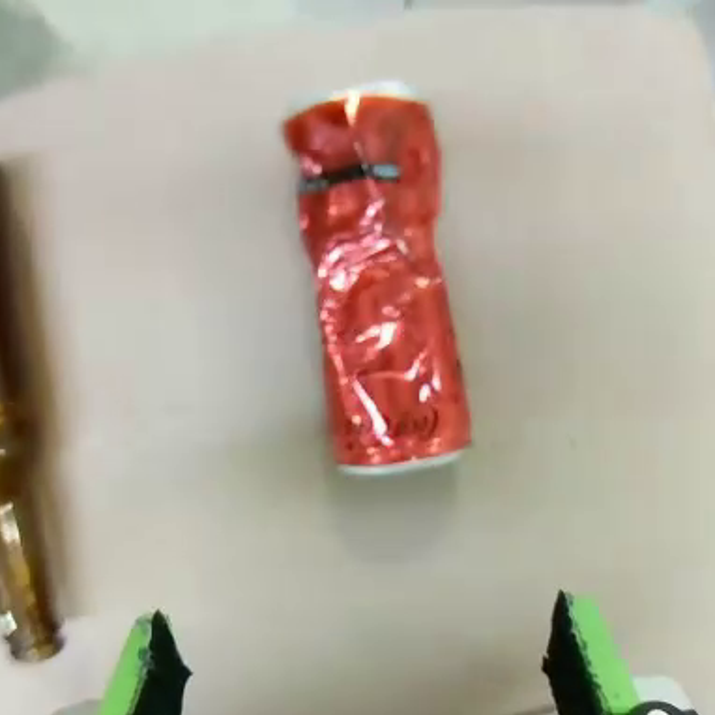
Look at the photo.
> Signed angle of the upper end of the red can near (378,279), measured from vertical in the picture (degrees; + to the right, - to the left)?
-8
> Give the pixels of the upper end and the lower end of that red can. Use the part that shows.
(351,88) and (403,470)
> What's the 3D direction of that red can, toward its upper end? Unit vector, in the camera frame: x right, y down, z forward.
(-0.13, -0.99, -0.08)
